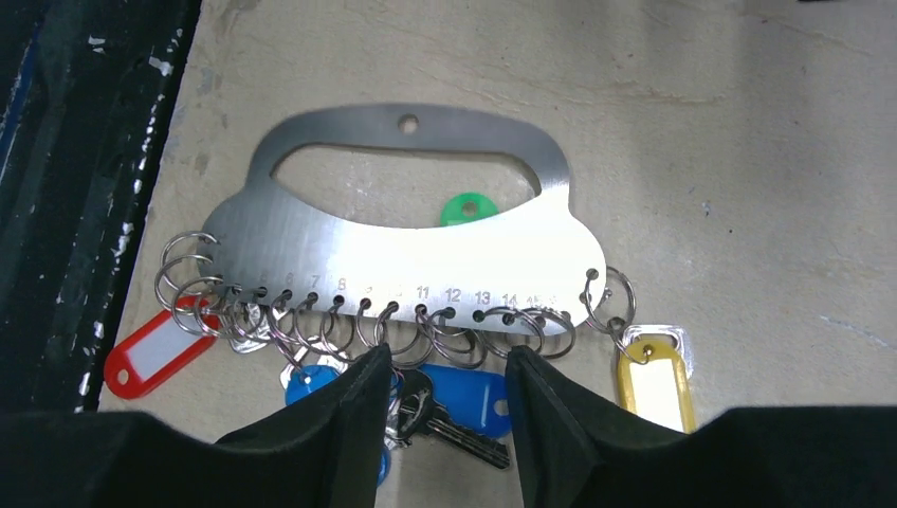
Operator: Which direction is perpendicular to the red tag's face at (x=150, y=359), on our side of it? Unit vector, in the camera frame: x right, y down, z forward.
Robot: x=-0.07, y=-0.17, z=-0.98
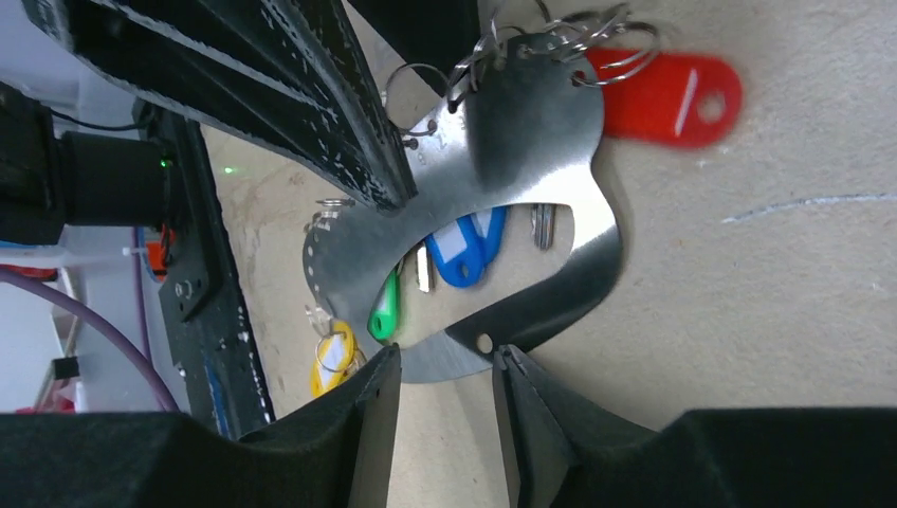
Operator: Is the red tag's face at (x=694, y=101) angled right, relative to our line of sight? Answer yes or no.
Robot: no
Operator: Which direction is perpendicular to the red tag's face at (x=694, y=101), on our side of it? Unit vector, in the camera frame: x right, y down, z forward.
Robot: x=-0.64, y=0.02, z=-0.77
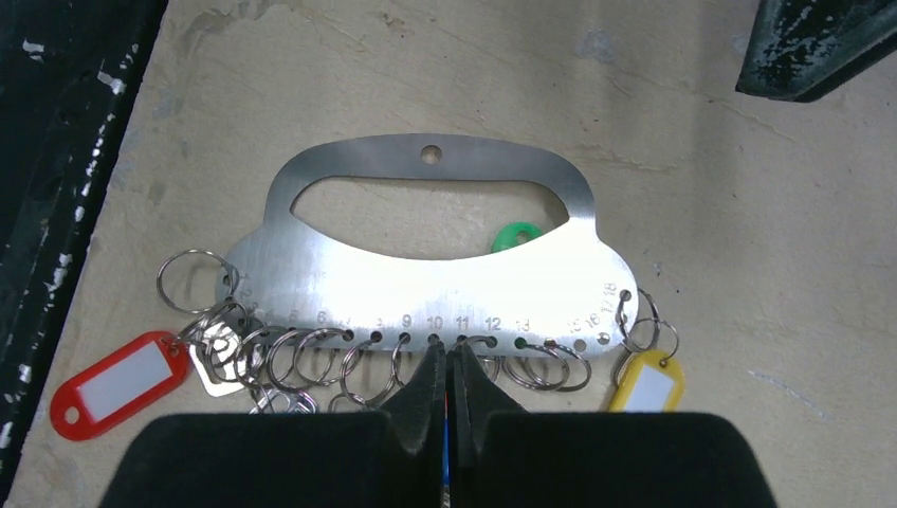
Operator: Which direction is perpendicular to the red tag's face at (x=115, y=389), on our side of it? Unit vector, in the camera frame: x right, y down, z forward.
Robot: x=0.08, y=-0.17, z=-0.98
